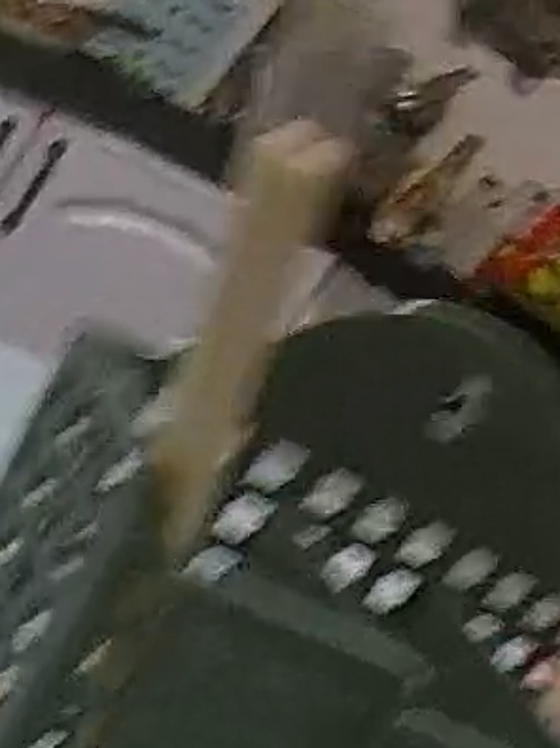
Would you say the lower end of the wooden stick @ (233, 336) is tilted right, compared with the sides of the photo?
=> No
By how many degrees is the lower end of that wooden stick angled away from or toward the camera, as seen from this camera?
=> 37 deg away
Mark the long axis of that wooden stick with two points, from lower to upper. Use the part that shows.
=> (161, 555) and (311, 122)
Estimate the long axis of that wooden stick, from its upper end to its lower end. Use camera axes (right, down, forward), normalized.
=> [-0.28, 0.76, 0.59]
